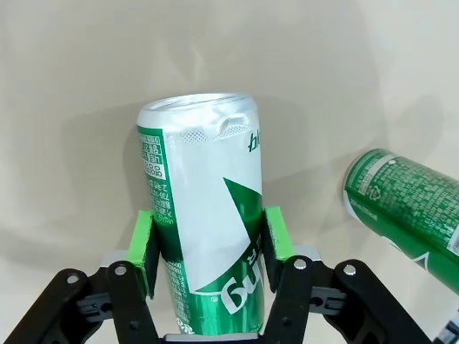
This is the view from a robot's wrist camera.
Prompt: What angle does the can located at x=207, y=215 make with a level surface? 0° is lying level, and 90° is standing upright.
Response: 5 degrees

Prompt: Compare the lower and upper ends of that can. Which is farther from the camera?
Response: the lower end

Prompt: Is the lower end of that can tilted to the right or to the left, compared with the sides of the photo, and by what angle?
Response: to the right by 6 degrees

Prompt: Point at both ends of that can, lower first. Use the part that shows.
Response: x=221, y=336 and x=195, y=94

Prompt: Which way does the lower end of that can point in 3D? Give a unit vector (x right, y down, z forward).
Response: x=0.08, y=0.96, z=0.28

